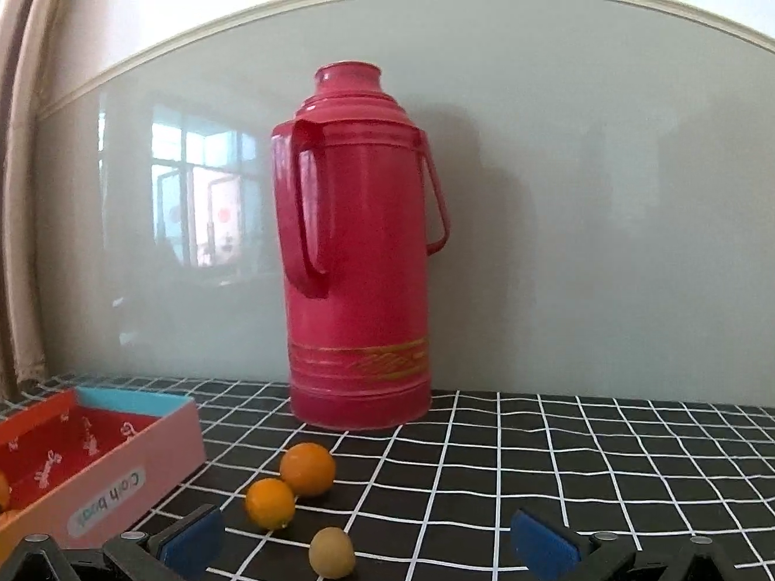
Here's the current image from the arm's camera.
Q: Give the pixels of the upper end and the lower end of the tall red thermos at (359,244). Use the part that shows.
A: (364,61) and (355,430)
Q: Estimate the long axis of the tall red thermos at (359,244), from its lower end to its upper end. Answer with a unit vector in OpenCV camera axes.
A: (0.04, -0.99, -0.11)
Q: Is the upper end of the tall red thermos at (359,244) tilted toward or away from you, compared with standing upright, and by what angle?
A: 0 degrees
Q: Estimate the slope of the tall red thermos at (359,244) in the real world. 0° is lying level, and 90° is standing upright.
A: 87 degrees
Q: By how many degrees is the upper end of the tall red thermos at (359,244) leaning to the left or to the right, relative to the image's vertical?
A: To the right by 1 degree
